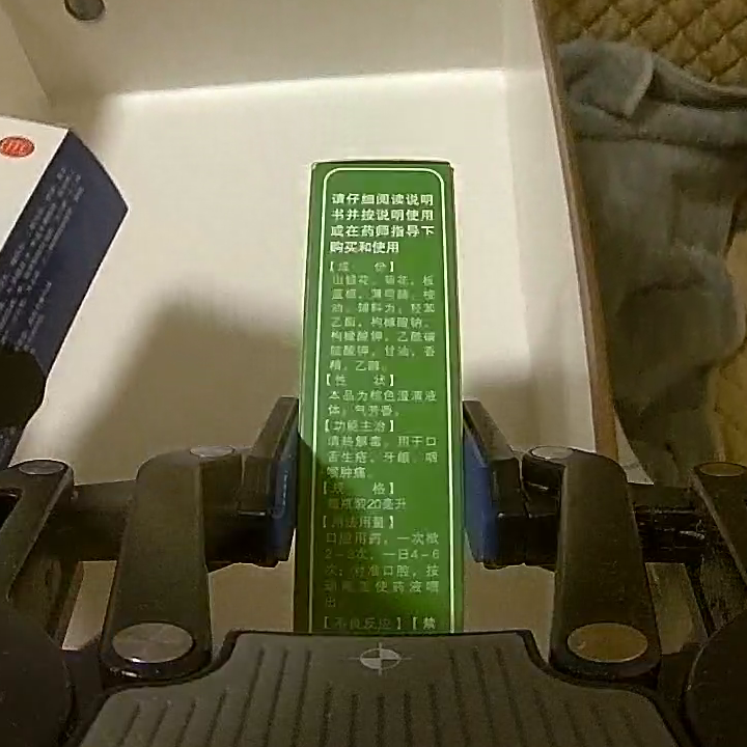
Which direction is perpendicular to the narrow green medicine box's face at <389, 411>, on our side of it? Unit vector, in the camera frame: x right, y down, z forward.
(-0.04, -0.31, -0.95)

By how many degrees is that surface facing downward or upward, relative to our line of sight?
up by 15 deg

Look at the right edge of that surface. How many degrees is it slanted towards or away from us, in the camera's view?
towards by 1 deg

